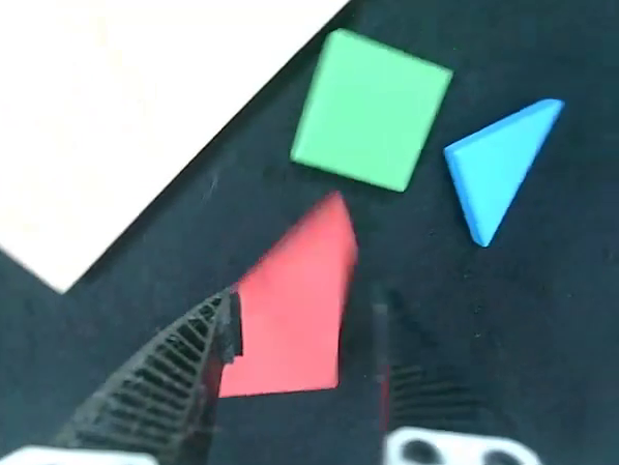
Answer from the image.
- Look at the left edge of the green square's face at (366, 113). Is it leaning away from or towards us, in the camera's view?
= towards us
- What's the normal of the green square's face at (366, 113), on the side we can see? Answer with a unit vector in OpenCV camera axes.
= [0.17, 0.29, -0.94]
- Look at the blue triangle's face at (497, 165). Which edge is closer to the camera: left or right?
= the left edge
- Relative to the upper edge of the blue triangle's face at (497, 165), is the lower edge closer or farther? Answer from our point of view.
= farther
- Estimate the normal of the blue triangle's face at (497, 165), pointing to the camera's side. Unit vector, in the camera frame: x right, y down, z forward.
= [0.14, 0.29, -0.95]
